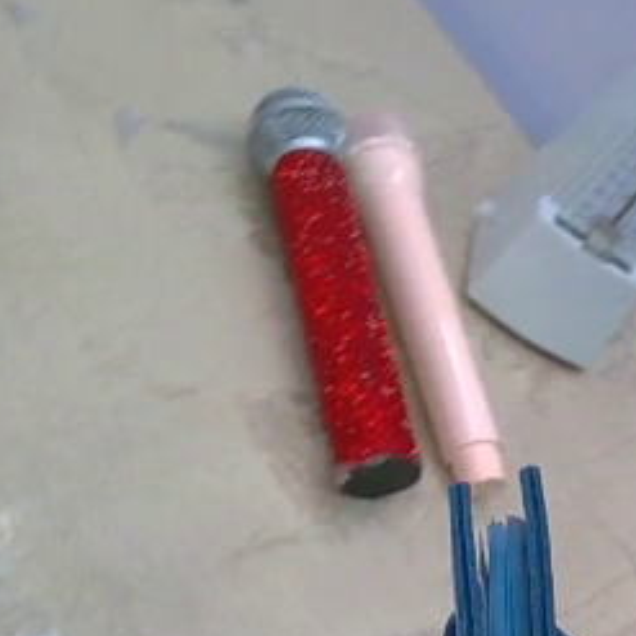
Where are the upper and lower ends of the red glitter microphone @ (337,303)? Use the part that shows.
(282,89) and (387,494)

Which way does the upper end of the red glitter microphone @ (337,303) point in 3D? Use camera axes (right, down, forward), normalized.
[-0.17, -0.78, 0.60]

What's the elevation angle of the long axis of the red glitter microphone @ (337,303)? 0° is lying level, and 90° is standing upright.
1°.

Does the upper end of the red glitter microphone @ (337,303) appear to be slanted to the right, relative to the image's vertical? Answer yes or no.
No.

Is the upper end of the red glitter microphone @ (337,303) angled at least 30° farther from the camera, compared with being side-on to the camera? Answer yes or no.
Yes.

